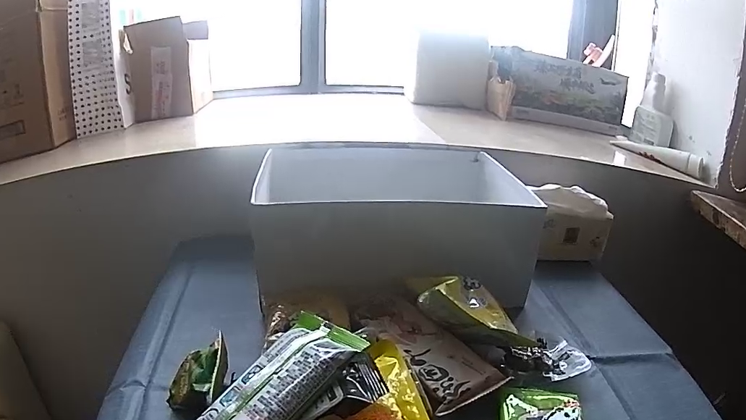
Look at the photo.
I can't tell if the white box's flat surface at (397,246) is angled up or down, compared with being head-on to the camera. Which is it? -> Down.
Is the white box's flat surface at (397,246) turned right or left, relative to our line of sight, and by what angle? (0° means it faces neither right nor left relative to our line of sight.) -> Right by 11 degrees.
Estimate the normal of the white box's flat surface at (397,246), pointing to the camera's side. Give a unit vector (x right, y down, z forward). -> [0.13, 0.36, -0.92]
